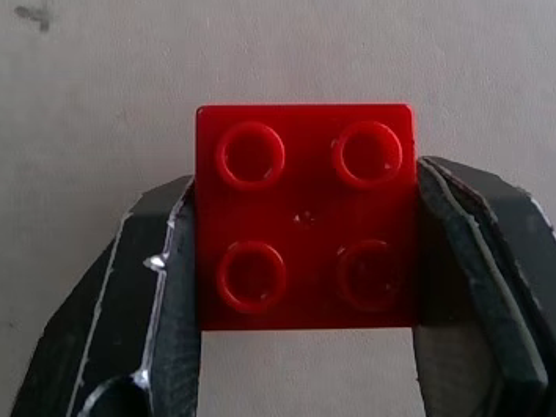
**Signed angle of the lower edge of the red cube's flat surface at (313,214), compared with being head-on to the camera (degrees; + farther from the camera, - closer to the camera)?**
9

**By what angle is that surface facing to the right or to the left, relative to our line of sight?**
5 degrees right

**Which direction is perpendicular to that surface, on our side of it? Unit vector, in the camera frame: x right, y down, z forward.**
x=0.03, y=0.14, z=-0.99

